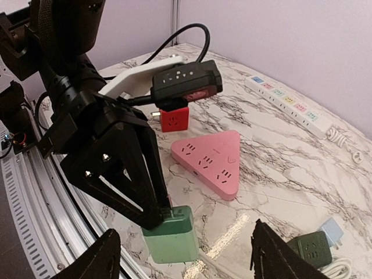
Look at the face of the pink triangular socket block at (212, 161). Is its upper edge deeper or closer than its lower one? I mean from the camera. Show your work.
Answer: Normal (right, down, forward): x=-0.08, y=-0.61, z=-0.79
Result: Deeper
